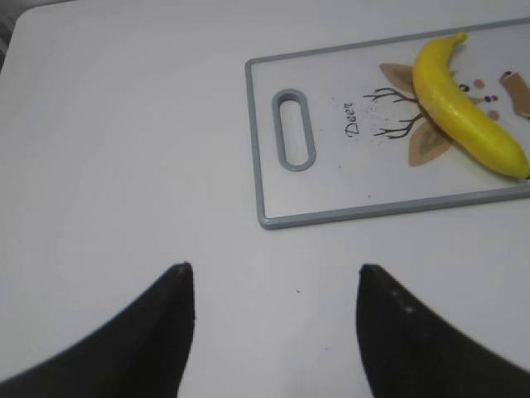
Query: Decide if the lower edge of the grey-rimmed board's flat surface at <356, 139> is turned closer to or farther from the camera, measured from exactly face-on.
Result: closer
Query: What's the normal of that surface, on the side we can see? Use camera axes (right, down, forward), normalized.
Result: (-0.10, -0.45, -0.89)
